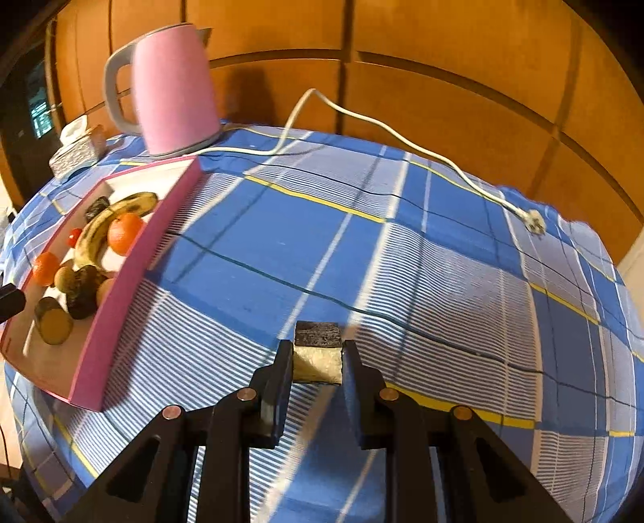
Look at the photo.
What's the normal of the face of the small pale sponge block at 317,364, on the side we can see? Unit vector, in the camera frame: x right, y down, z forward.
x=0.03, y=-0.10, z=-0.99

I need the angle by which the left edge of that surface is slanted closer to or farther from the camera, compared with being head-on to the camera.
1 deg closer to the camera.

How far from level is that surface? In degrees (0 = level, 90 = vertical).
36 deg.

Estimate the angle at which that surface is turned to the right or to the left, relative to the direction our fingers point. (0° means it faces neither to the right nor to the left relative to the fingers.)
0 deg.

